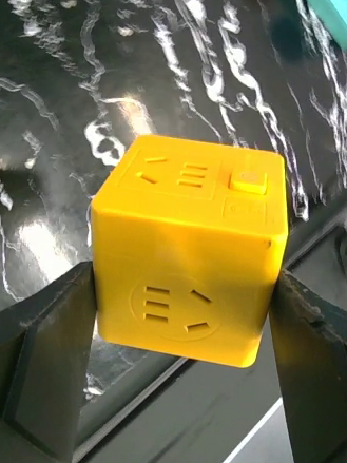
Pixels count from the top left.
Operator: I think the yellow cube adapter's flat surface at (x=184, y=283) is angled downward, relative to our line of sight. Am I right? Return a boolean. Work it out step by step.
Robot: Normal (right, down, forward): [-0.16, 0.53, -0.83]
Result: True
